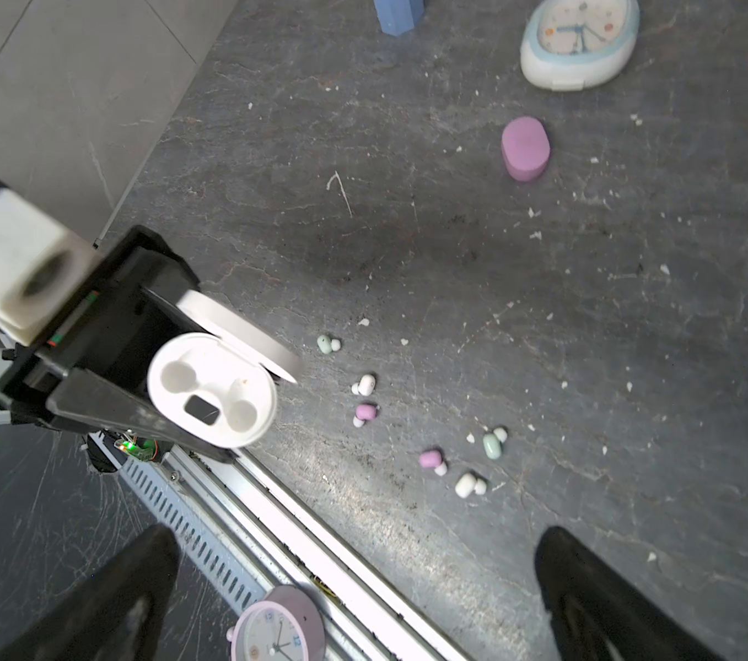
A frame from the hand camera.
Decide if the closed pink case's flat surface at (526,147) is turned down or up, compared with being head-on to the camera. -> up
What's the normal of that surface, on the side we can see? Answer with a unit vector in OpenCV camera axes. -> (-0.31, -0.21, -0.93)
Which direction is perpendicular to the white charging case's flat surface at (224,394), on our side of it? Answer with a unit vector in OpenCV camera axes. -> (0.27, -0.23, -0.93)
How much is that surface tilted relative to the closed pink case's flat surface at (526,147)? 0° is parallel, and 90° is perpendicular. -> 34°
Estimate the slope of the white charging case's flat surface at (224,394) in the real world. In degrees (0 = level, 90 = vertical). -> 33°
